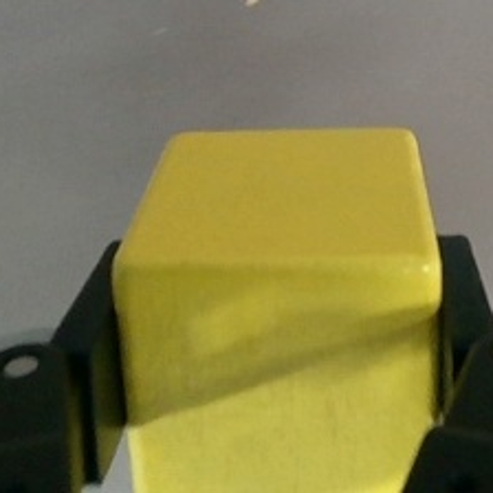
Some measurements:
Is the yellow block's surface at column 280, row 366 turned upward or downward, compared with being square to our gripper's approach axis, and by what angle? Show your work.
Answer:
Normal (right, down, forward): (-0.11, 0.48, -0.87)
Fingers: (0.10, -0.42, 0.90)
Result: 4 degrees down
